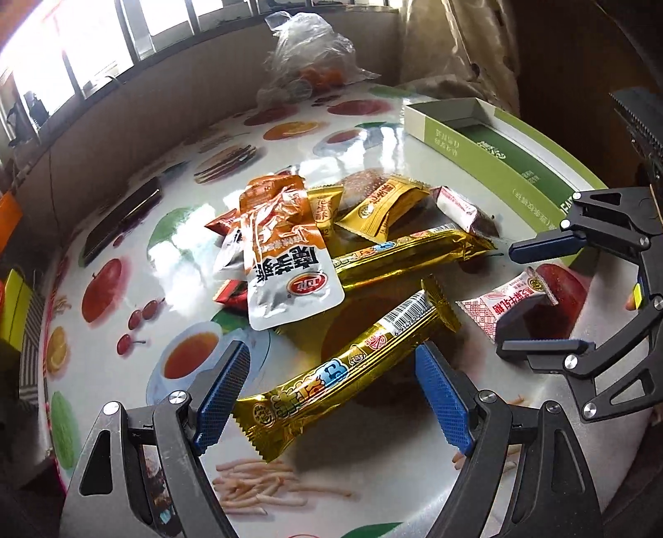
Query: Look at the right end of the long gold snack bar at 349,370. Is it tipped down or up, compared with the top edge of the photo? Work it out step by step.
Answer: Ends: right 445,292; left 247,436
Result: Up.
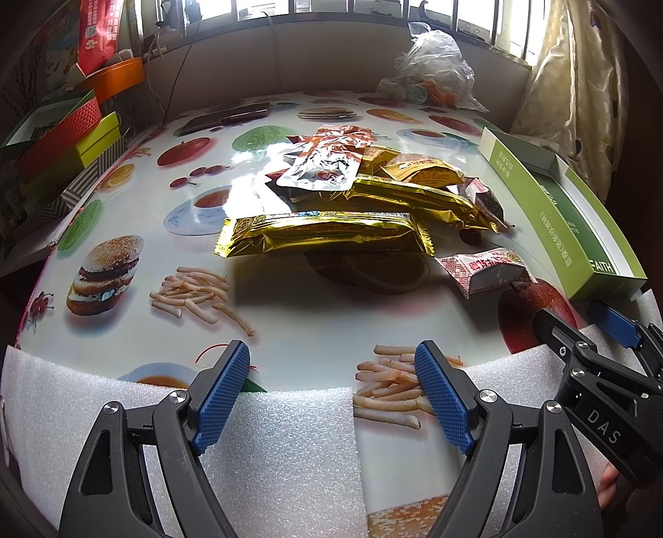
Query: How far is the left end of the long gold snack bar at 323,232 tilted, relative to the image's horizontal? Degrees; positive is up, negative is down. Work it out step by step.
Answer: Ends: left 213,238; right 434,232
Result: -1
